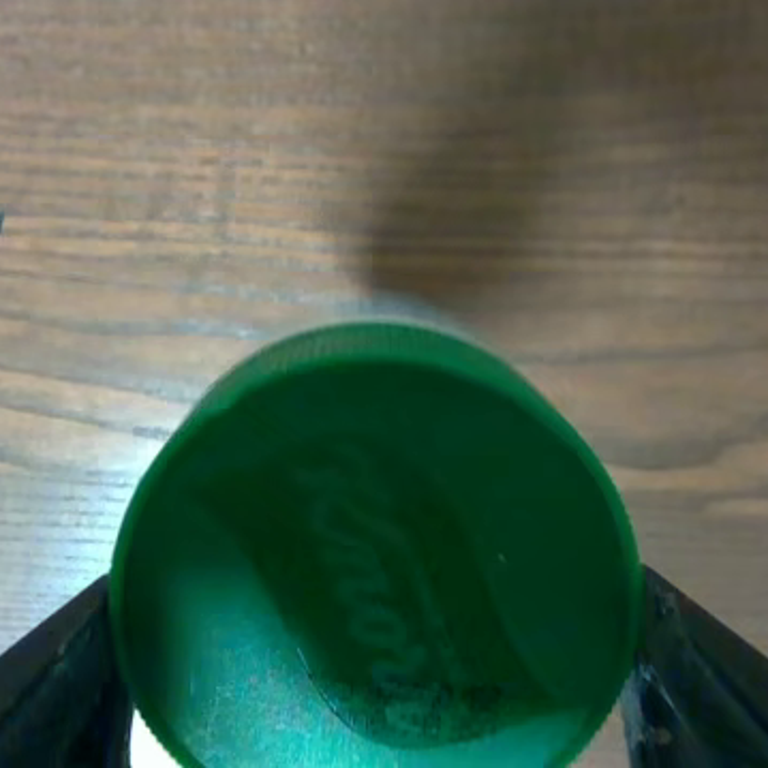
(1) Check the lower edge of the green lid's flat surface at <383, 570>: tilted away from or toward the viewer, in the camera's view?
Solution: Away
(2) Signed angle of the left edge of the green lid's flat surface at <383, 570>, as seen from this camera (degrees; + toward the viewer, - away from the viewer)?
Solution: 0
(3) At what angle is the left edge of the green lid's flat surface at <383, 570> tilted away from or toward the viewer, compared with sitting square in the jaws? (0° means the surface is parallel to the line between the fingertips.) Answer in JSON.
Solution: {"direction": "away", "degrees": 1}
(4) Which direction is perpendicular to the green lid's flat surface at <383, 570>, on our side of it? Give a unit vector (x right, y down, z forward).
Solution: [0.00, 0.15, -0.99]
